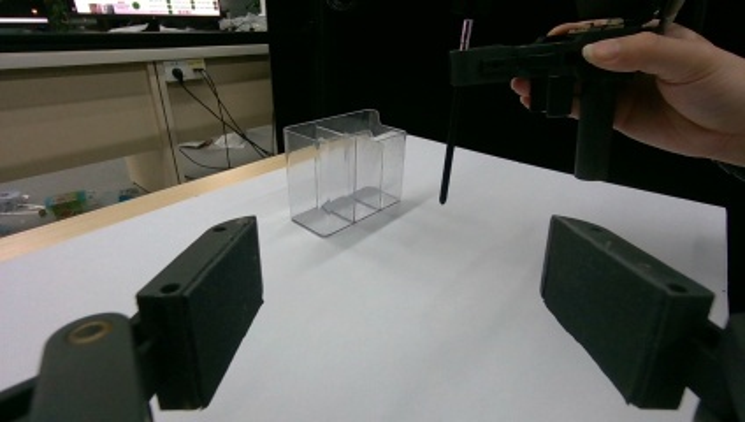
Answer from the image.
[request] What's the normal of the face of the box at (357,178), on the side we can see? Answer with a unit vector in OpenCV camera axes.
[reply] [0.73, 0.36, -0.58]
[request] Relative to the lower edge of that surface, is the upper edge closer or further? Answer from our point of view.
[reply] Closer
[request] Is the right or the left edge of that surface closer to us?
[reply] Left
